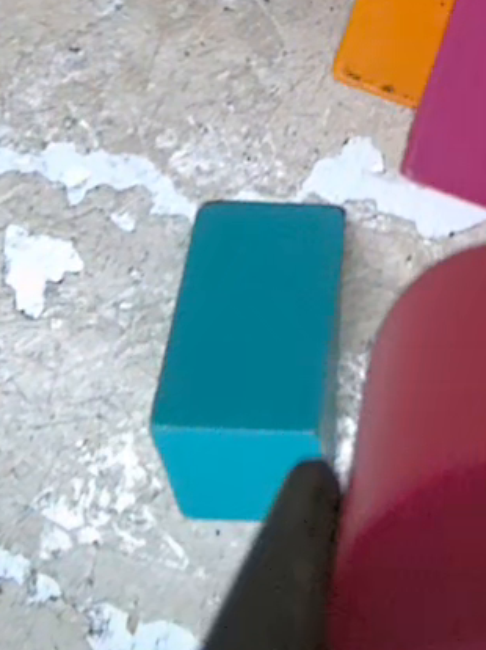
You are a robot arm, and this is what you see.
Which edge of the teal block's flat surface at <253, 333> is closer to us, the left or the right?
The right edge.

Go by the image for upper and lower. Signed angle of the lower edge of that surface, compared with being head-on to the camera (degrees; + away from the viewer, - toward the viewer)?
-26

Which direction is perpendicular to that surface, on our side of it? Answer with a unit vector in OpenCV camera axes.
(-0.15, -0.45, -0.88)

